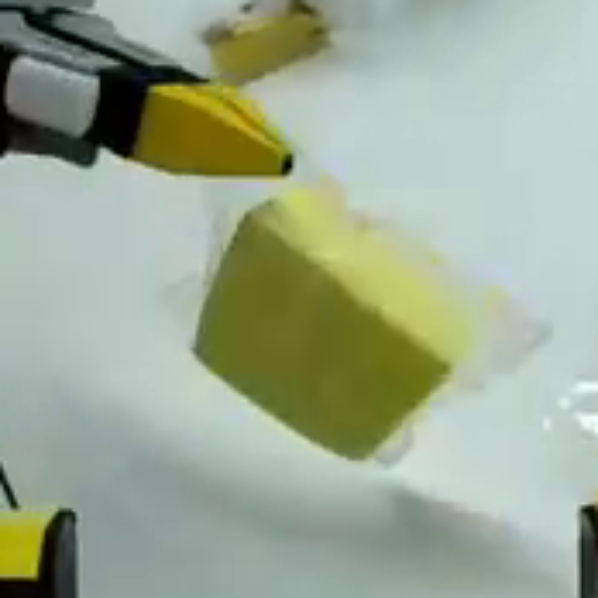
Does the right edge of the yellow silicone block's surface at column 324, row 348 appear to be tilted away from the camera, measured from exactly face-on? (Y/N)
N
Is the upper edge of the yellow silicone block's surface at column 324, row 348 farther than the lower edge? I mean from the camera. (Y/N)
N
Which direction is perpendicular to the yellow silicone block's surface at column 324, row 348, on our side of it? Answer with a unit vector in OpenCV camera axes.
(-0.44, 0.40, -0.80)
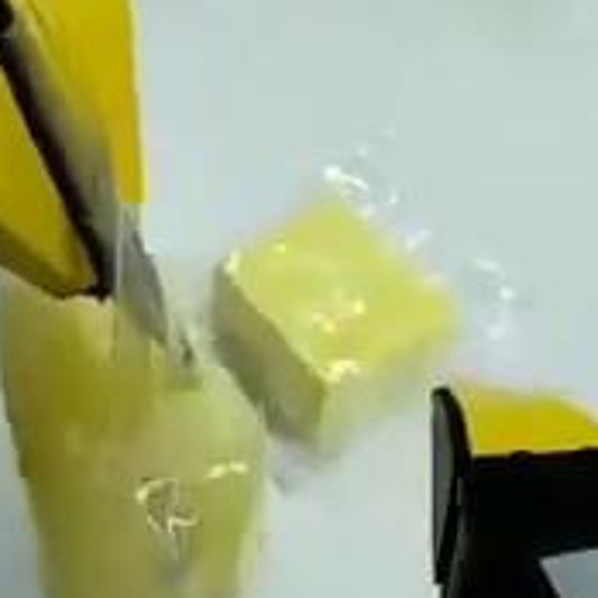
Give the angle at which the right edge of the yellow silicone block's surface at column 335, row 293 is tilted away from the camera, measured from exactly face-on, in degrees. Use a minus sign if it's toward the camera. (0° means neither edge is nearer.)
8
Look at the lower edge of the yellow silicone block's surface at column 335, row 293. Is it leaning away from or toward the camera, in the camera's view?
Toward.
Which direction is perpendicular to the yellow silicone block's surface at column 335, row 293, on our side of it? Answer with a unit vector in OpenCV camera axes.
(0.08, -0.60, -0.80)
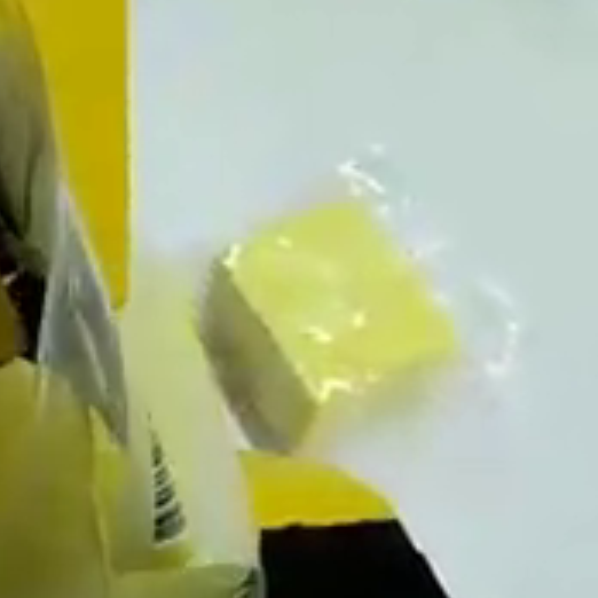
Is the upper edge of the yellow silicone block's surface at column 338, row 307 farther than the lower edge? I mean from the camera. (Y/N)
Y
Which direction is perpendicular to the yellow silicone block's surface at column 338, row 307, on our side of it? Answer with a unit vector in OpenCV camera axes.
(0.16, -0.55, -0.82)
